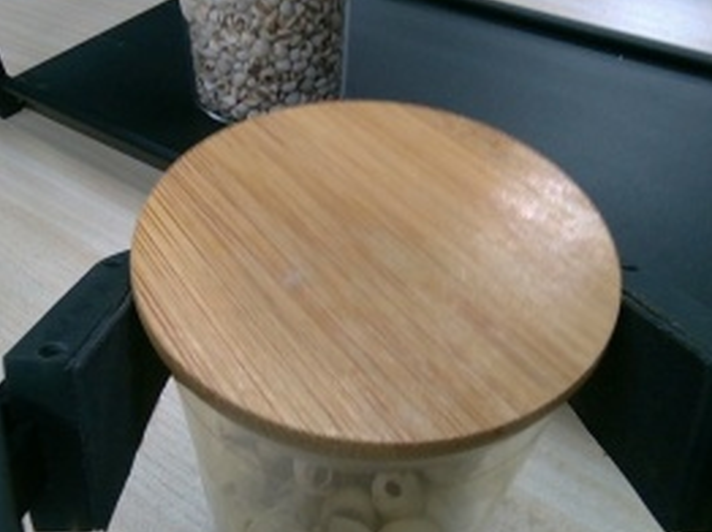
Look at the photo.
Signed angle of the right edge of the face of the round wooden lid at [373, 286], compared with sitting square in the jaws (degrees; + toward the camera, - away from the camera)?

-2

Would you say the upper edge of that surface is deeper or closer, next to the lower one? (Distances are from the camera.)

Deeper.

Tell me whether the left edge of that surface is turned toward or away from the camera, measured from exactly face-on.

Toward.

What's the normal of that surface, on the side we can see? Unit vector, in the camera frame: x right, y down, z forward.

x=0.11, y=-0.66, z=-0.75

